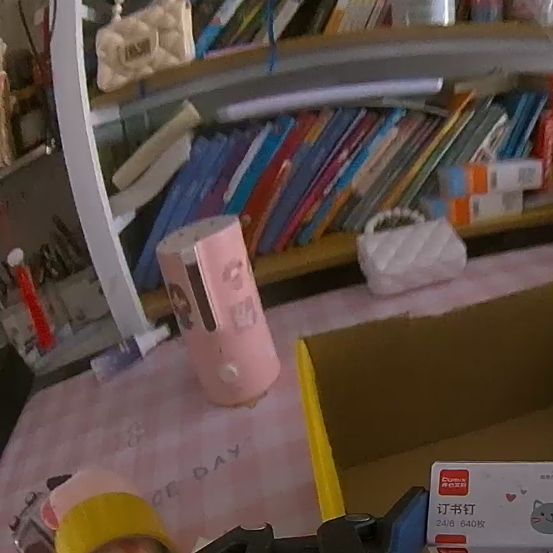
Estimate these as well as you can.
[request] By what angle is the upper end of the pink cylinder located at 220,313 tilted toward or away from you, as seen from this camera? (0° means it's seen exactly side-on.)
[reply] 24 degrees toward
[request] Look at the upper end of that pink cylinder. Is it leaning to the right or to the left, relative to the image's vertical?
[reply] left
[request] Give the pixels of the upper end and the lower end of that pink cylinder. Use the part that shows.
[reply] 196,222 and 250,402
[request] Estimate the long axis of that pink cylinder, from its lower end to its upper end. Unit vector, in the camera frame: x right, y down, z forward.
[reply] x=-0.22, y=-0.91, z=-0.36
